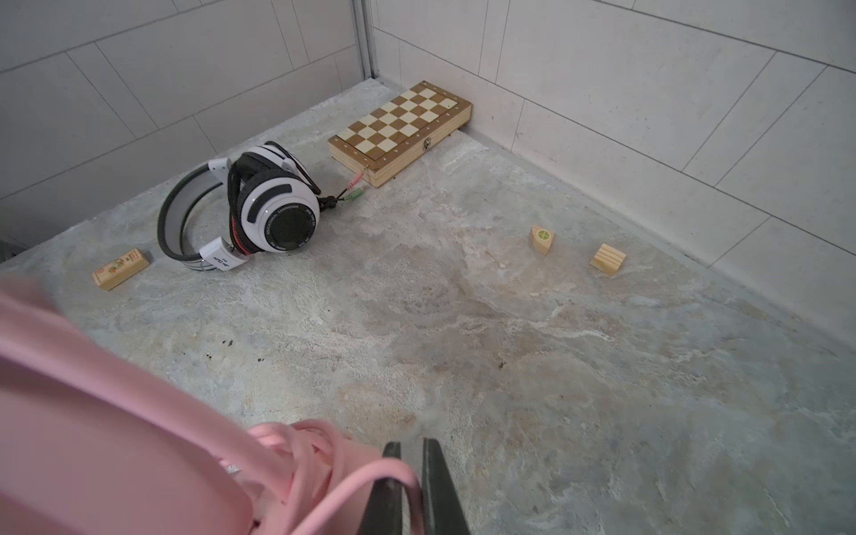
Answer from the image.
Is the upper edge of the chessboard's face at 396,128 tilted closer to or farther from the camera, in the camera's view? farther from the camera
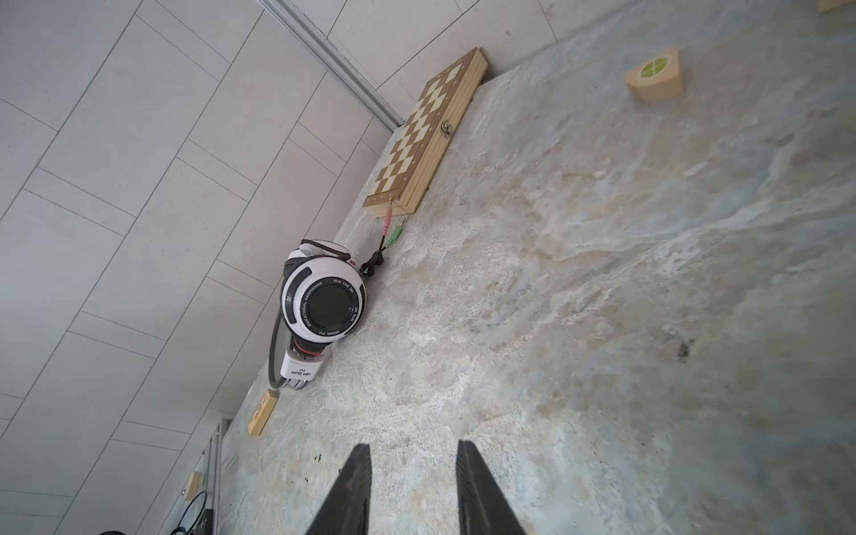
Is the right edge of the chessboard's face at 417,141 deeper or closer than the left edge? closer
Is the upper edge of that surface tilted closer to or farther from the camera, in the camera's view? farther from the camera
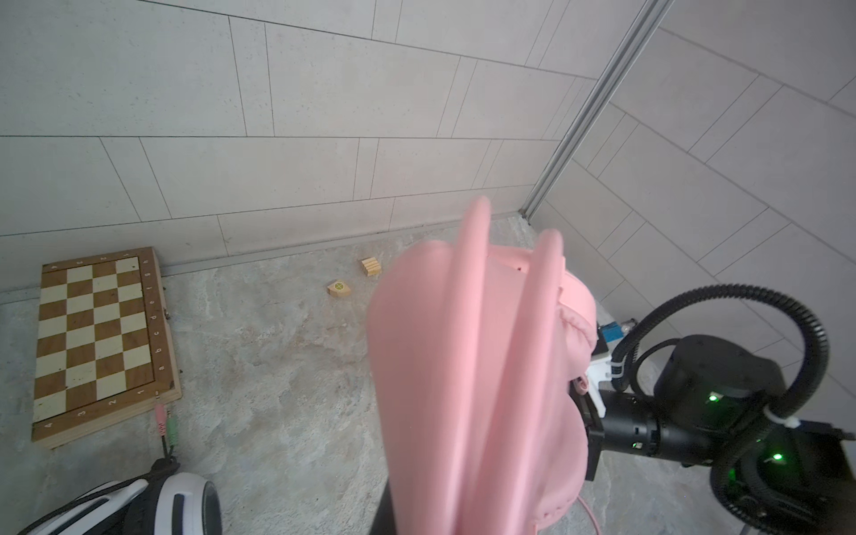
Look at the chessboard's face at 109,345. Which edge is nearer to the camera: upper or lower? the lower edge
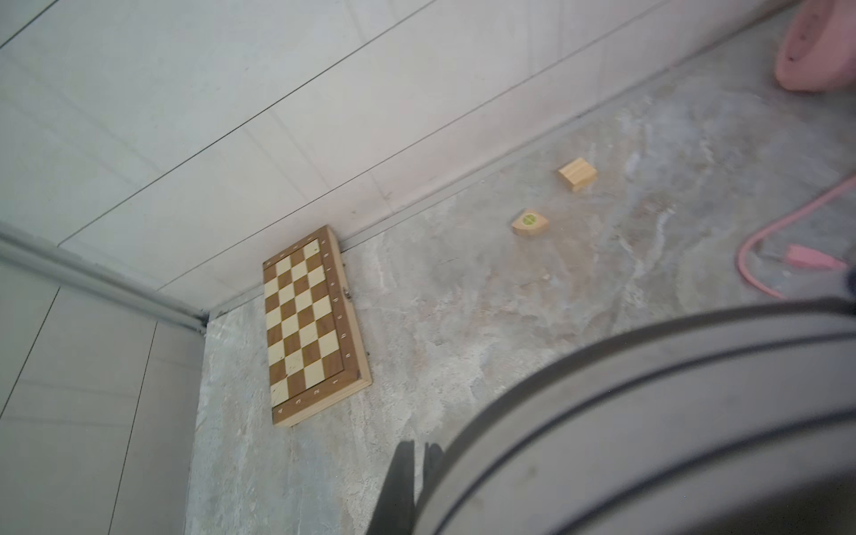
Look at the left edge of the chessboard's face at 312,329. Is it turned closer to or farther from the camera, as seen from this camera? farther from the camera
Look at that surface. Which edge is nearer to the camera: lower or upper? the lower edge
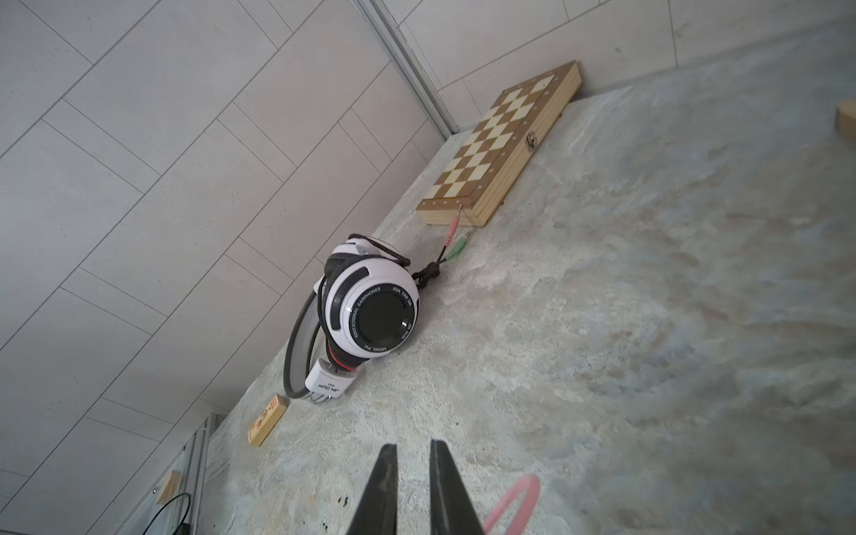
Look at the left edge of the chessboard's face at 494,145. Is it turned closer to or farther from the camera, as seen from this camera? farther from the camera
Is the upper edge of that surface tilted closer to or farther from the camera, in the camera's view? farther from the camera
